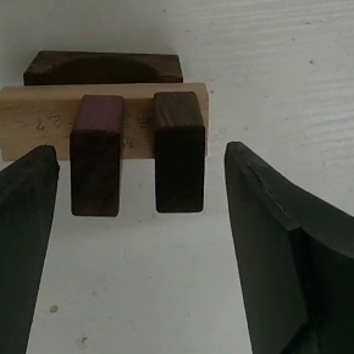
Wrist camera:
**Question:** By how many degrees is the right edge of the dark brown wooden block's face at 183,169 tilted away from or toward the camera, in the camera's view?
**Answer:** 1° toward the camera

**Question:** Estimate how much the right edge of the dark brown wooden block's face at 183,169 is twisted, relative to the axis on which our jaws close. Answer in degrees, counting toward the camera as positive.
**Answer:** 3

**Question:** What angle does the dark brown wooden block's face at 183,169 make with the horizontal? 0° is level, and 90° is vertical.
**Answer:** 5°

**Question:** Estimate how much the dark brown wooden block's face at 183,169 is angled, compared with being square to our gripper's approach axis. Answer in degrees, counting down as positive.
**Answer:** -26

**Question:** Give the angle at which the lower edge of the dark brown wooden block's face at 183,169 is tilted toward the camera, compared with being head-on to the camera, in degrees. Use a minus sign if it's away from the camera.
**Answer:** -33

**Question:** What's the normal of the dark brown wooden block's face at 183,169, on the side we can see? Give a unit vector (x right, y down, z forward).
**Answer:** [-0.02, 0.56, -0.83]

